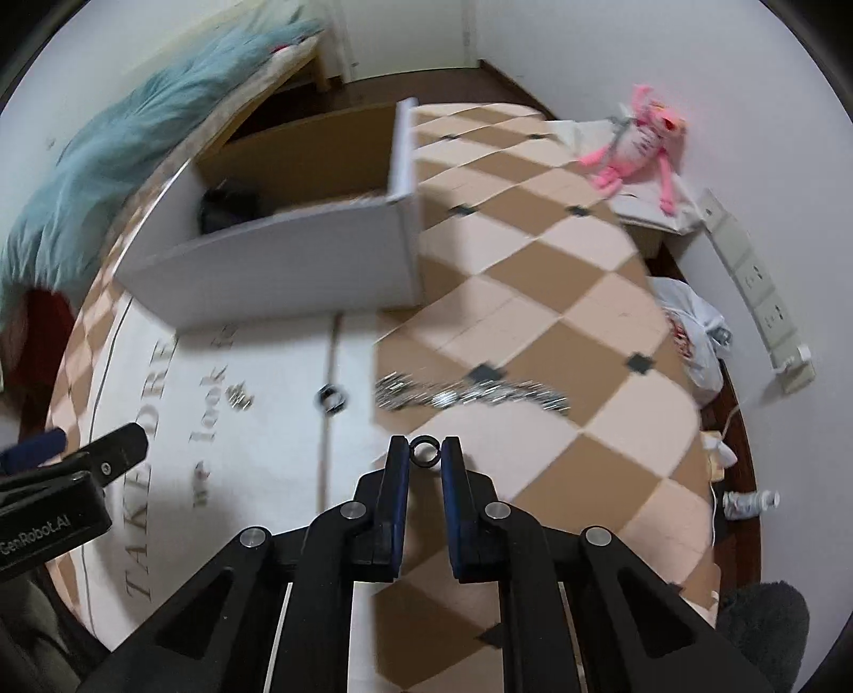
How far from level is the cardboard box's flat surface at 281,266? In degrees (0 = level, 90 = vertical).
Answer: 89 degrees
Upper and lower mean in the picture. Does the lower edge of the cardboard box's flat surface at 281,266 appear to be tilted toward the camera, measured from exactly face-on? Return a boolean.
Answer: false
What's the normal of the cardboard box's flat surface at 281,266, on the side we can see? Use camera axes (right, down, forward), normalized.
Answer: (0.03, 0.88, -0.47)
